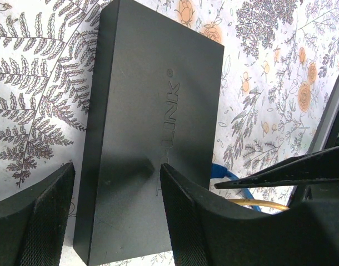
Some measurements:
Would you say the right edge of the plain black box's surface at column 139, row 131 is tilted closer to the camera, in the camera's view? No.
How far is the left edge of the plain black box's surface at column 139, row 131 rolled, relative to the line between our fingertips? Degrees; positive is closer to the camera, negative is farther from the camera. 29
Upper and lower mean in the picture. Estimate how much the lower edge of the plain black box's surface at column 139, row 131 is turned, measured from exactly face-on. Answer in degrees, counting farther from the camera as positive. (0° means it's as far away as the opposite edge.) 0
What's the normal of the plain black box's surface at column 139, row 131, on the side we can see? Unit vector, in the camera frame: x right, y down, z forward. [0.64, 0.01, -0.76]
